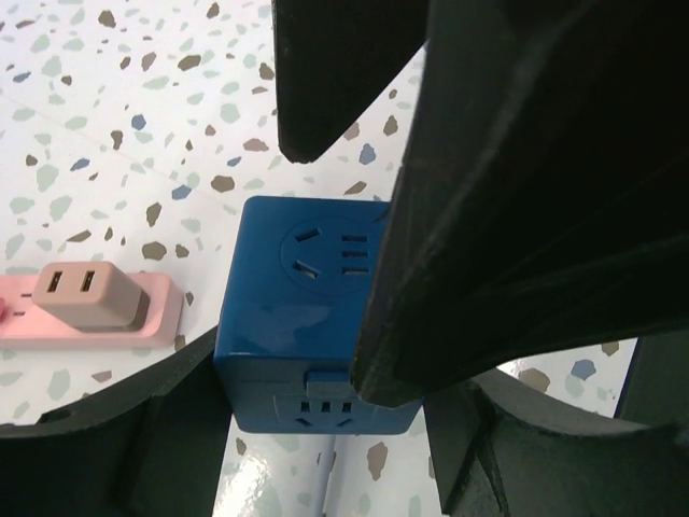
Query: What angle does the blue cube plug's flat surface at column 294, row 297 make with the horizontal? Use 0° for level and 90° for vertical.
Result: 21 degrees
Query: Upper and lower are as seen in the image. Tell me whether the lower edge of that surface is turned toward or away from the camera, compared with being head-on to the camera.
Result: Toward the camera
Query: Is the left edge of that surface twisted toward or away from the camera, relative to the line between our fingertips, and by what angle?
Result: Toward the camera by 3 degrees
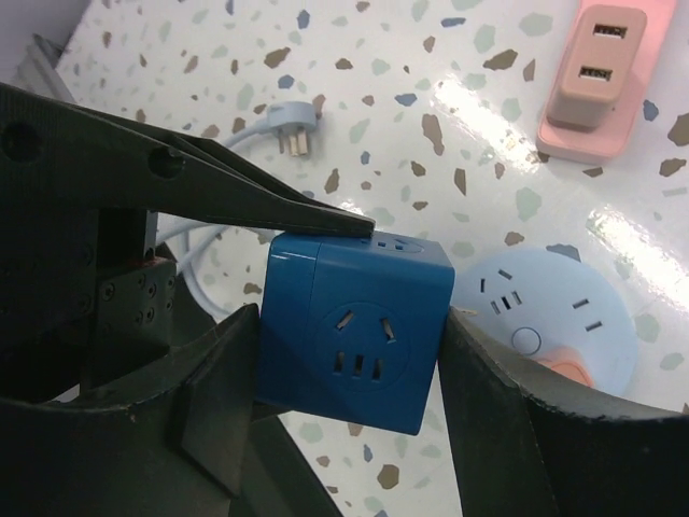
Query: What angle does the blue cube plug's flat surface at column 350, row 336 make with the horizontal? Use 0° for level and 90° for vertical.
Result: 26 degrees
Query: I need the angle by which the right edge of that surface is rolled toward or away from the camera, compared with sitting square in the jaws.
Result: Toward the camera by 4 degrees
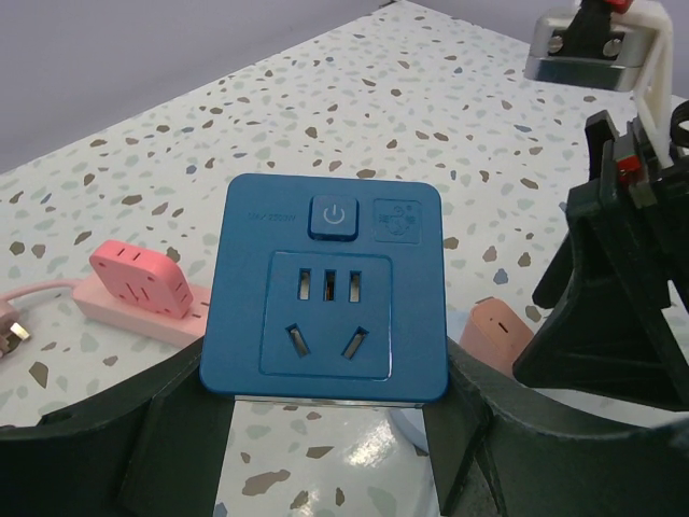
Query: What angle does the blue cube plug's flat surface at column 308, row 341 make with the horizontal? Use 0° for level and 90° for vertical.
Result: 18 degrees
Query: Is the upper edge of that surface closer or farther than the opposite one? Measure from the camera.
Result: Farther
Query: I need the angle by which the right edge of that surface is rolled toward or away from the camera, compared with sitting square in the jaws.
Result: Away from the camera by 1 degree
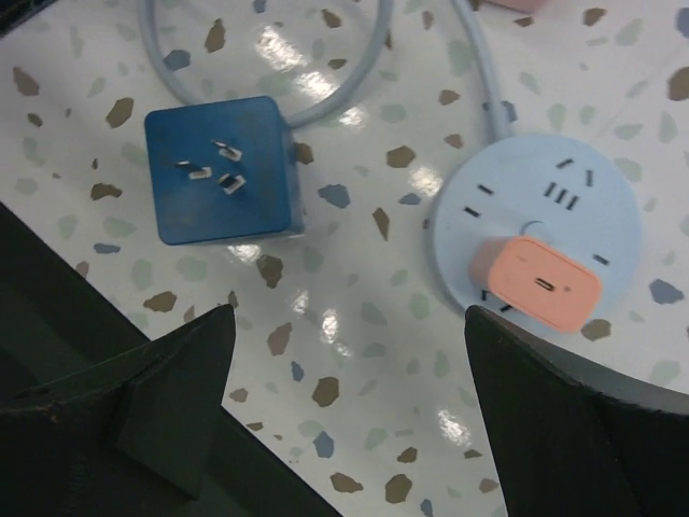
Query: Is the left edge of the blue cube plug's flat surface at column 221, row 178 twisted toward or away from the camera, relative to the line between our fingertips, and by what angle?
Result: 0 degrees
